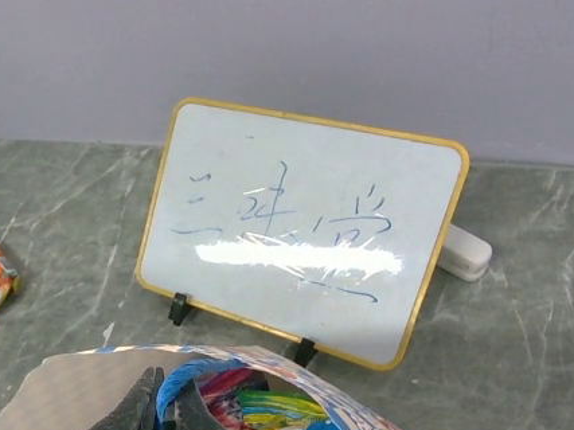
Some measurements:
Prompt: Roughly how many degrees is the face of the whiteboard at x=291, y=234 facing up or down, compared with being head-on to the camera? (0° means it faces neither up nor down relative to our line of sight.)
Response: 4° up

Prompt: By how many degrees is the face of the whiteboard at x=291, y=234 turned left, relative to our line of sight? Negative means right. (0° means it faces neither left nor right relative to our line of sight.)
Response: 16

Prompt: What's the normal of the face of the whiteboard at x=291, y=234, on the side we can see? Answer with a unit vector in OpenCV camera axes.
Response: x=-0.29, y=-0.11, z=-0.95

